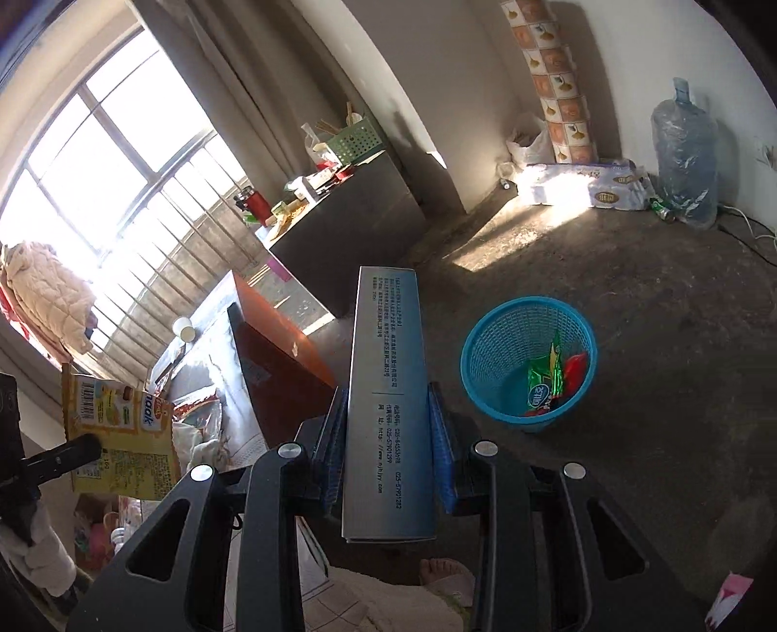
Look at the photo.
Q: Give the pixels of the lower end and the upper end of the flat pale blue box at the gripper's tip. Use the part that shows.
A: 390,543 and 386,266
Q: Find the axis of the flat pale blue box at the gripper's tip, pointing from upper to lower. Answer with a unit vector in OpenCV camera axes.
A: (0.02, 0.75, -0.67)
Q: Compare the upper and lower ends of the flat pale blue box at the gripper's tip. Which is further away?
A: The upper end.
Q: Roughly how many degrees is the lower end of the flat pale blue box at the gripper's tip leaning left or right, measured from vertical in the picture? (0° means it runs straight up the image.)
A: 1 degree right.
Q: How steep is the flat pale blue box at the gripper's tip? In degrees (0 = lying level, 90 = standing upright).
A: 1 degree.
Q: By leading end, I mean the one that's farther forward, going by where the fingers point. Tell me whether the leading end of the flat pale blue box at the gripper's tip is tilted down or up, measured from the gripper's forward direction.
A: Up.
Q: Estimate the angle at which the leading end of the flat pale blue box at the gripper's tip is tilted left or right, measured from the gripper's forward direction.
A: 1 degree left.
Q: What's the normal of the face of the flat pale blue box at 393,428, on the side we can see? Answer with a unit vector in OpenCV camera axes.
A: (0.12, -0.66, -0.74)
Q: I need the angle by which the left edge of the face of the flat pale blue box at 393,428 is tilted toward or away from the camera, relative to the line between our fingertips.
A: 6 degrees toward the camera.
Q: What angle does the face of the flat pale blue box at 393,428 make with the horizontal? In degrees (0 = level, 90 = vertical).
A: 36 degrees.
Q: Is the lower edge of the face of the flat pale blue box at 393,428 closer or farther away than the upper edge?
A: Closer.
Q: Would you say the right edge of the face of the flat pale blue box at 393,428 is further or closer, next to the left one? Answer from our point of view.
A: Further.
